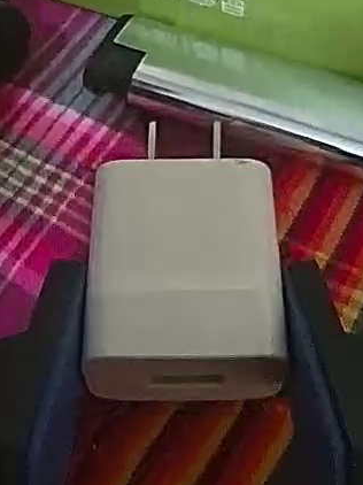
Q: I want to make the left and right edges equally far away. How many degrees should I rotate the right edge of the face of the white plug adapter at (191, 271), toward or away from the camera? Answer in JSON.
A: {"turn": "away", "degrees": 2}
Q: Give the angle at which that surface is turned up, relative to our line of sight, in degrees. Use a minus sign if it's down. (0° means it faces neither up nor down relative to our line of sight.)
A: 27
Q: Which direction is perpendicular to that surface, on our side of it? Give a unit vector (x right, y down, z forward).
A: x=-0.04, y=-0.50, z=-0.87
